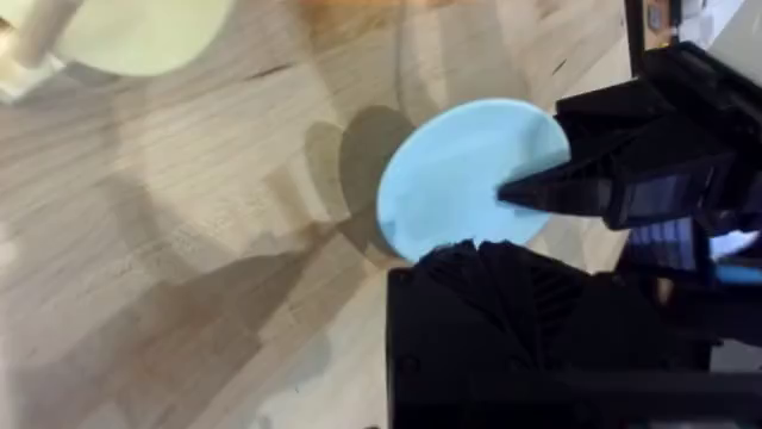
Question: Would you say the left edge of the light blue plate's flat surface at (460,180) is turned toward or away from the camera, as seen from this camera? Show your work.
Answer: Normal (right, down, forward): x=0.20, y=0.64, z=-0.74
Result: Toward the camera.

